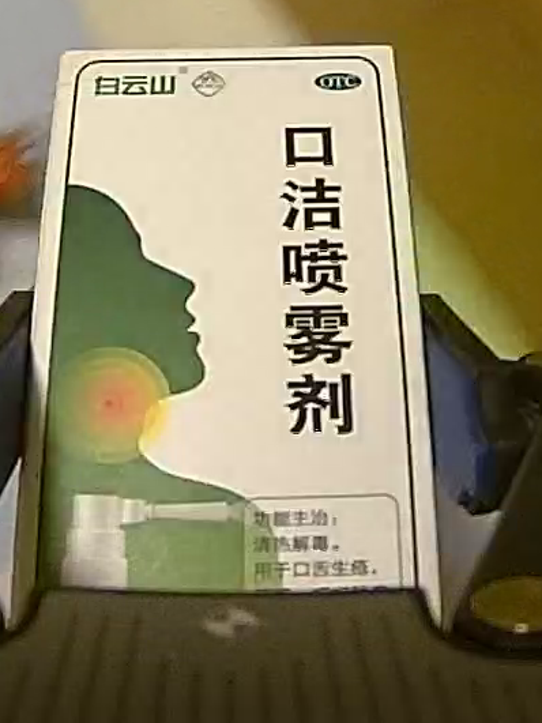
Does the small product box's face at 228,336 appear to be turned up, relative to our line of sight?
yep
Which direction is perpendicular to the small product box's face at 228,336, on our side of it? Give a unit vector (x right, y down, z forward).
[0.02, -0.32, -0.95]
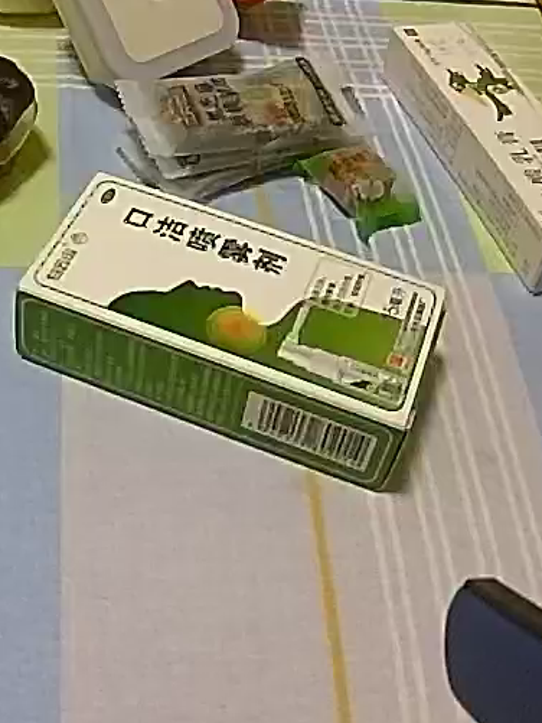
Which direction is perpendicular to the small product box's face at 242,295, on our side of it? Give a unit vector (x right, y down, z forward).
[0.15, -0.62, -0.77]
